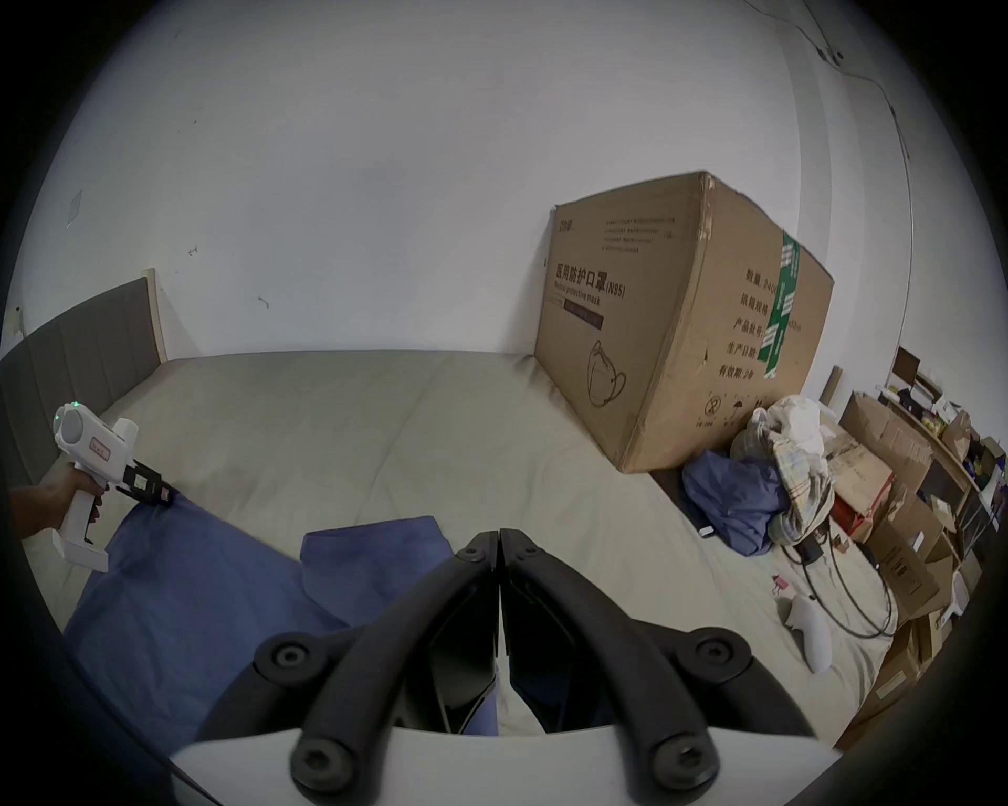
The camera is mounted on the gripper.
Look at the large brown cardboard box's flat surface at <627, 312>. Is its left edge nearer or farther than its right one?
Farther.
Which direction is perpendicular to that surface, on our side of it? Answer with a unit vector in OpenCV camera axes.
[-0.98, -0.02, -0.22]
